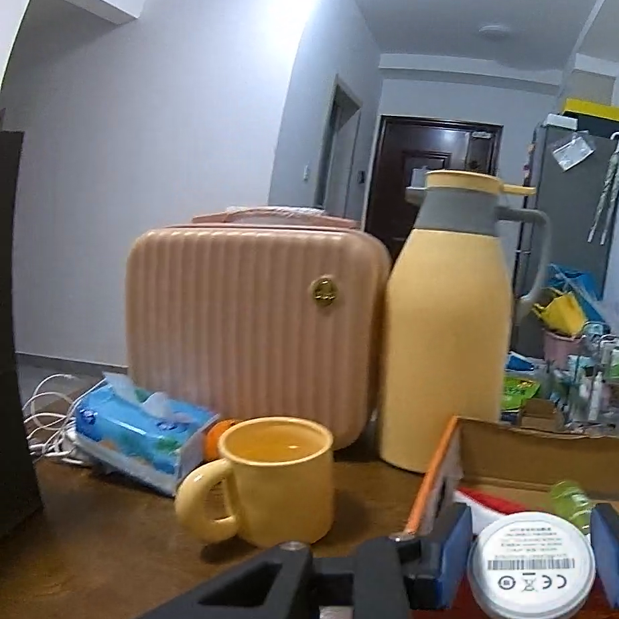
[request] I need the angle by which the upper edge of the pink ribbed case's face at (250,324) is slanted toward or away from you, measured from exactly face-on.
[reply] Toward me by 10 degrees.
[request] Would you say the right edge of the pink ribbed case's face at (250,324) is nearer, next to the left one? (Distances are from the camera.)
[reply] Yes.
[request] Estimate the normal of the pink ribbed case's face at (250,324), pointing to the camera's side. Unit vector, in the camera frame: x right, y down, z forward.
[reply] [-0.28, 0.13, -0.95]
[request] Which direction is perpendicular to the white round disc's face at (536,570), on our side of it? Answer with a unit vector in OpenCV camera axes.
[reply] [-0.25, -0.79, -0.55]
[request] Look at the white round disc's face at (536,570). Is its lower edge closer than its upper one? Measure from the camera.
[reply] Yes.
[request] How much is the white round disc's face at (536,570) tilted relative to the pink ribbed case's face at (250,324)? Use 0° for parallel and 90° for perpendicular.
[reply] 60 degrees.
